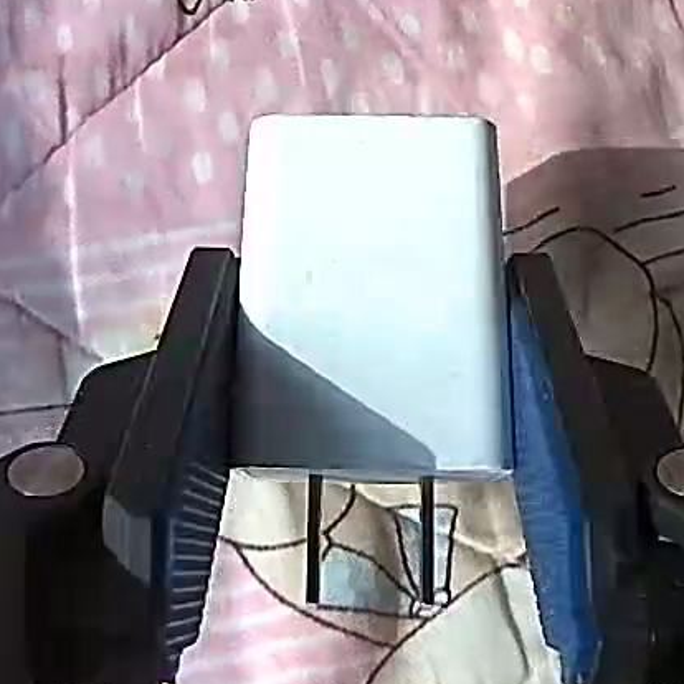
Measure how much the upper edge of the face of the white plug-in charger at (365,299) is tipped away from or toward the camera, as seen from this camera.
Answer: 11 degrees away
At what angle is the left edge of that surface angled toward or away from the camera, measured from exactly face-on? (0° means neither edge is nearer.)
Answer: 1 degree away
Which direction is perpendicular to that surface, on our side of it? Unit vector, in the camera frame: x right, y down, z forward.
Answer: [-0.04, -0.15, -0.99]
